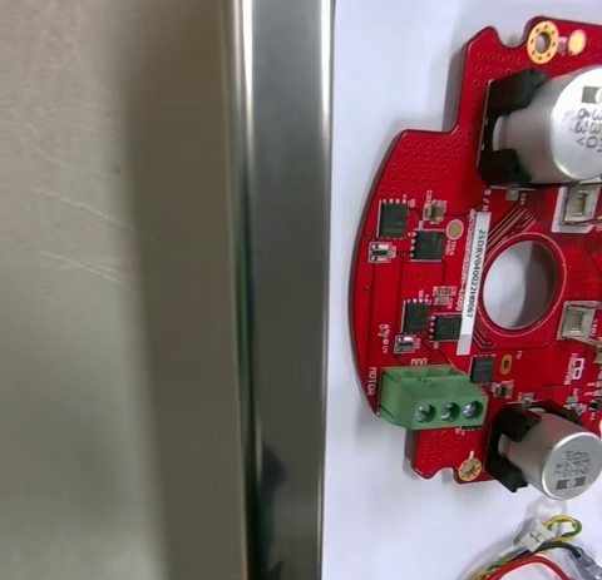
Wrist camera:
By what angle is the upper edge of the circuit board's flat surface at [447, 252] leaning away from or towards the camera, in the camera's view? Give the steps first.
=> Normal (right, down, forward): (0.29, 0.11, -0.95)
Result: Towards by 4°
